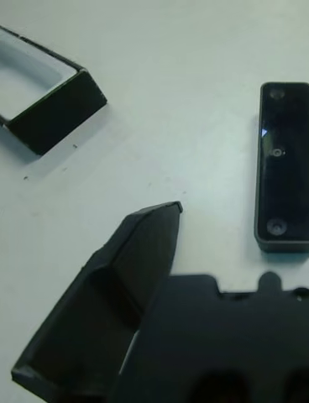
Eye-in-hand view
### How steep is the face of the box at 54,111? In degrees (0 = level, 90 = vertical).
90°

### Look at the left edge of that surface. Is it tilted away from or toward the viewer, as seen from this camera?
toward

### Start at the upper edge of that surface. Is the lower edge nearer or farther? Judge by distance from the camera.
farther

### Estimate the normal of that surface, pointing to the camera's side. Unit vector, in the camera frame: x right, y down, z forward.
x=0.64, y=0.48, z=-0.60

